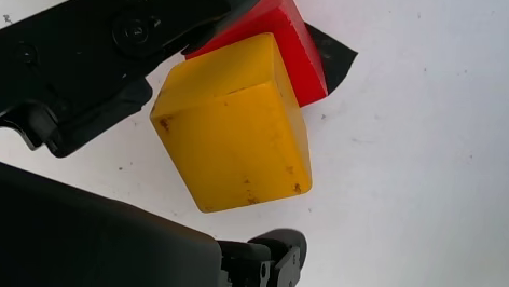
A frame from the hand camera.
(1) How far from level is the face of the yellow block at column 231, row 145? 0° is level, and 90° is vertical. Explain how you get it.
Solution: Normal (right, down, forward): (-0.03, 0.56, -0.83)
Up: (-0.04, 0.58, -0.81)
Result: 2°.
